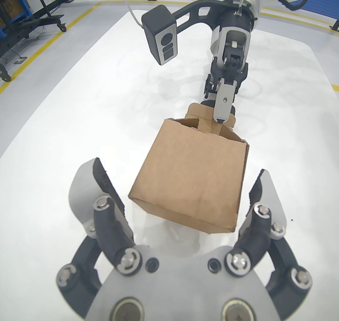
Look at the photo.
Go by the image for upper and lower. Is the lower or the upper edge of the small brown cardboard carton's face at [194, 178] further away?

The upper edge.

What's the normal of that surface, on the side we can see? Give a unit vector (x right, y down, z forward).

x=0.00, y=-0.49, z=-0.87

